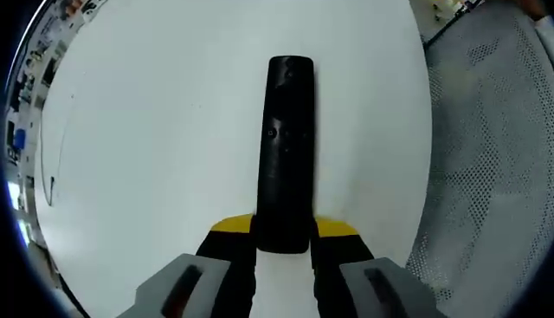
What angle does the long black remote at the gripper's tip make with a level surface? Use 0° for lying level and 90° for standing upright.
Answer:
3°
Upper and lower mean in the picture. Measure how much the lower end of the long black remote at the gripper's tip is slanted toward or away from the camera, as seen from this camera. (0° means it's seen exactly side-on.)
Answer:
toward by 6°
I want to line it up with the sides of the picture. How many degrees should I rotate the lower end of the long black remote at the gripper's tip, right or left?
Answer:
turn it right by 2°
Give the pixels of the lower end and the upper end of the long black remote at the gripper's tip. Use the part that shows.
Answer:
(284, 253) and (290, 56)
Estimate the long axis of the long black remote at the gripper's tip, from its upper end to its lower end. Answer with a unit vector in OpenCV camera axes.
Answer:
x=-0.04, y=1.00, z=-0.05
